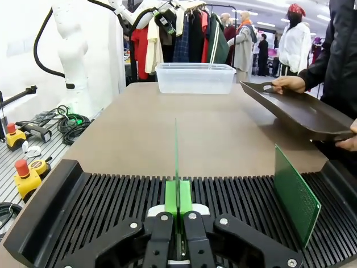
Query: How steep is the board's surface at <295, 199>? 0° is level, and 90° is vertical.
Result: 76°
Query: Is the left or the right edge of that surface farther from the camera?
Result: the left edge
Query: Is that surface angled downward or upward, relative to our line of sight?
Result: downward
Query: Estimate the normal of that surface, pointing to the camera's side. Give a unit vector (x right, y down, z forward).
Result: x=-0.97, y=0.21, z=0.10
